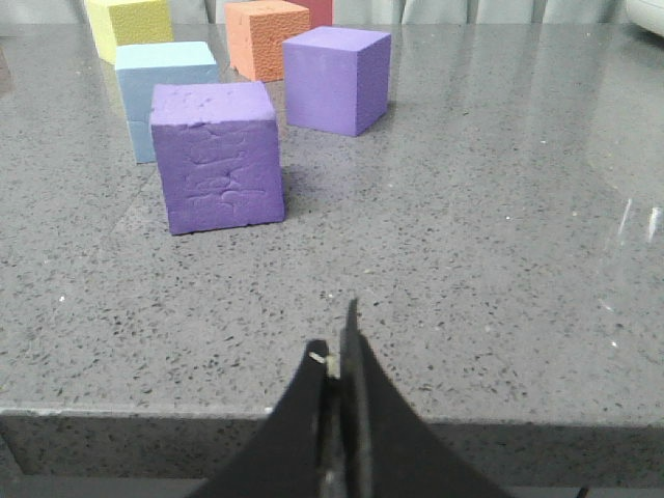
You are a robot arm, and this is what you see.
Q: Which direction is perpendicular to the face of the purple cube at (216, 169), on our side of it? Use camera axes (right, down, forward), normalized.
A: x=0.24, y=0.53, z=-0.81
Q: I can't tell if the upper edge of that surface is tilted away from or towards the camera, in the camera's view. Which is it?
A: towards
